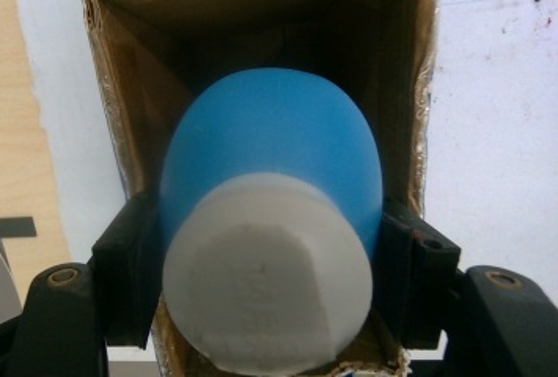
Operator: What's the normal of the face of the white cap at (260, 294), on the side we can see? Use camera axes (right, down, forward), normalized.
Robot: x=0.05, y=0.21, z=-0.98
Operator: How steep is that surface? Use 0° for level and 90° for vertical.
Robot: 4 degrees
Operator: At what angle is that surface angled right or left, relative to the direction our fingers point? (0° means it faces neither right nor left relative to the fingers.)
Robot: left by 6 degrees
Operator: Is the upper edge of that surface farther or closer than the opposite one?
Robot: closer
